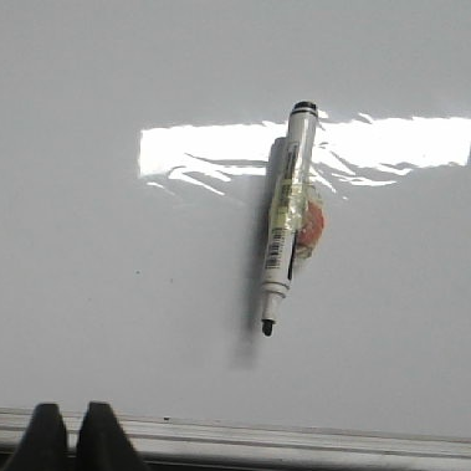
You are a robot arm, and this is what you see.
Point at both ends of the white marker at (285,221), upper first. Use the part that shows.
(306,102) and (267,335)
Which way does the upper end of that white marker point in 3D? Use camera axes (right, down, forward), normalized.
[0.16, -0.89, 0.42]
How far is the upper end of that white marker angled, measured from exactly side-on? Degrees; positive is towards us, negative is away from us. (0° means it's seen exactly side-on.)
-28
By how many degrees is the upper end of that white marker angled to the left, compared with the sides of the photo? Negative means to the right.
-10
